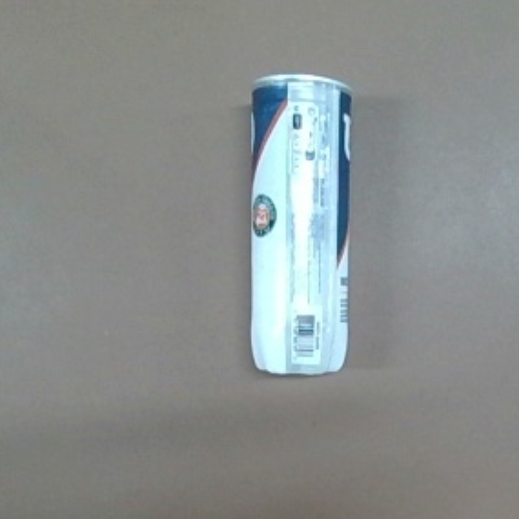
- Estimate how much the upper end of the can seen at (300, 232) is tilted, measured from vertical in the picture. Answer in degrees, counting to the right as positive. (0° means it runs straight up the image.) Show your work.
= Ends: upper (307, 75); lower (295, 374)
Result: 2
